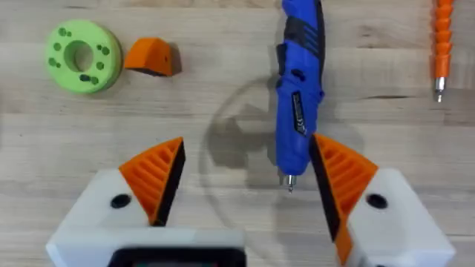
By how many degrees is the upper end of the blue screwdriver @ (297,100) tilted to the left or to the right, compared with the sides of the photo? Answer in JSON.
{"direction": "right", "degrees": 6}
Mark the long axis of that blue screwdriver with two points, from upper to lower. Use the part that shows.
(307,0) and (287,192)
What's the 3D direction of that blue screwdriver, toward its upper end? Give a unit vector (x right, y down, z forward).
(0.09, -0.99, -0.07)
